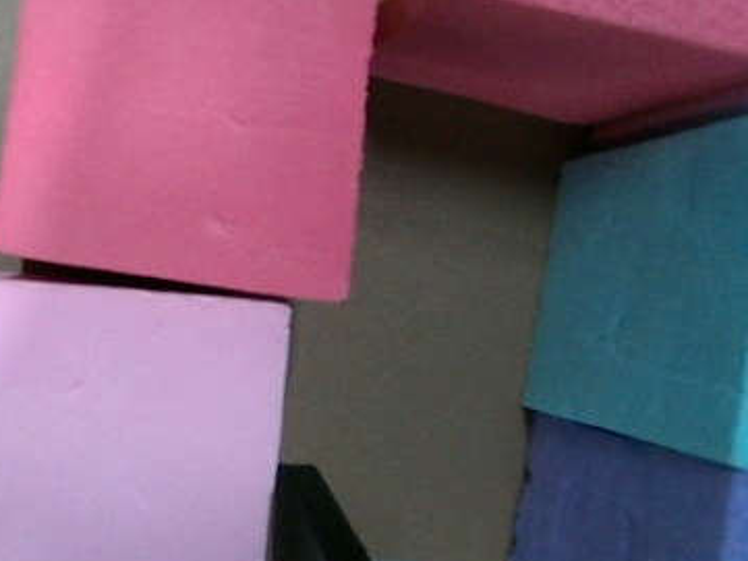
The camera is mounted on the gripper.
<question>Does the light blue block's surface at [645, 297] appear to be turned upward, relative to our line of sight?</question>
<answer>Yes.</answer>
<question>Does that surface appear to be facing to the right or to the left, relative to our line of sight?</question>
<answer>Left.</answer>
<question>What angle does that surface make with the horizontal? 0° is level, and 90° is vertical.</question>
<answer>88 degrees.</answer>
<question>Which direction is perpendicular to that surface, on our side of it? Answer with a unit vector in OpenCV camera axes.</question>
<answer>x=-0.92, y=-0.19, z=-0.36</answer>
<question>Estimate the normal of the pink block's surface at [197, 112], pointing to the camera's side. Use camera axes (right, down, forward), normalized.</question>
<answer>x=0.33, y=0.03, z=-0.94</answer>
